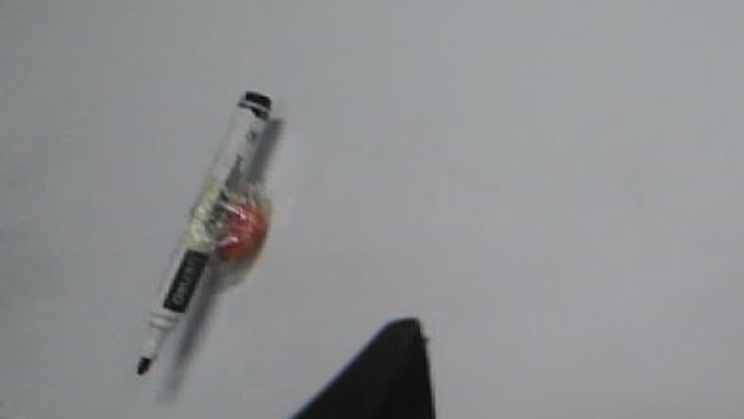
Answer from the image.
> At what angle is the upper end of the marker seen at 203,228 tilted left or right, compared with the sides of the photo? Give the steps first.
Ends: upper 259,93; lower 142,374
Result: 23° right
